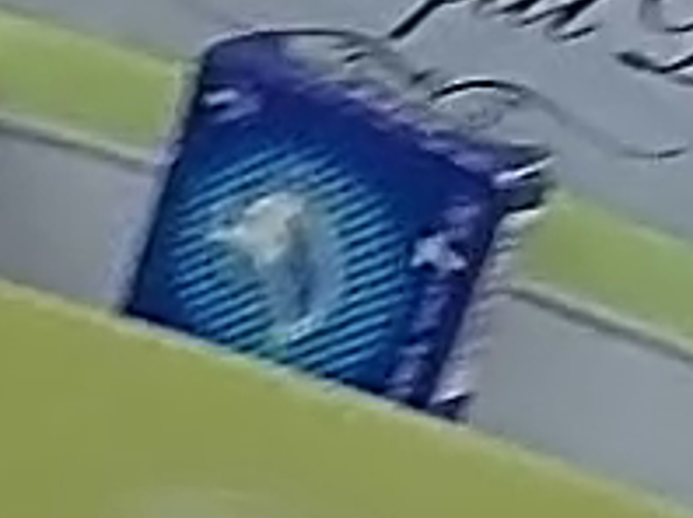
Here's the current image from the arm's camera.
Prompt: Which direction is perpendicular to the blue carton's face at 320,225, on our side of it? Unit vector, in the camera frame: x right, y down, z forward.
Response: x=-0.44, y=0.07, z=-0.90

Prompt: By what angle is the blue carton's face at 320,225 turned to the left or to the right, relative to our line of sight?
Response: 27° to the left

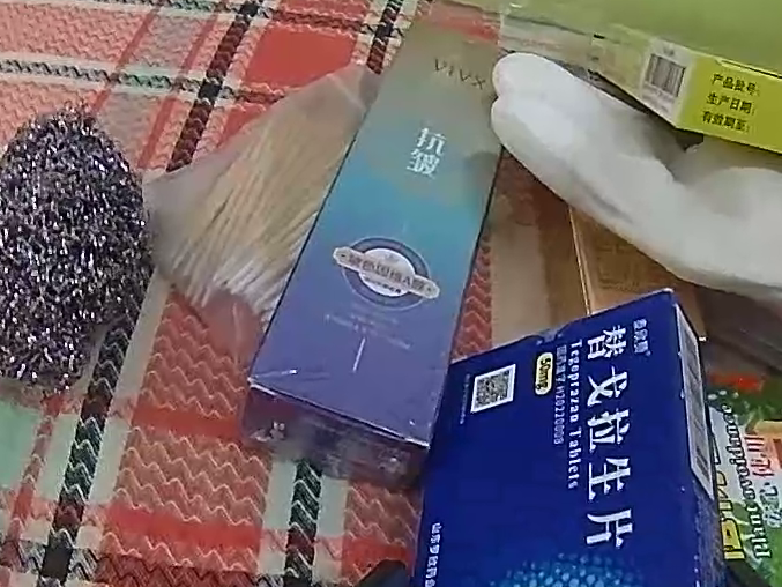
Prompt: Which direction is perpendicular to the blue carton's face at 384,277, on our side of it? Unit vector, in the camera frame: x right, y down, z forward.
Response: x=0.26, y=-0.61, z=-0.75

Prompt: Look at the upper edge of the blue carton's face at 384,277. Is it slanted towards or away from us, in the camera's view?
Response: Away from us

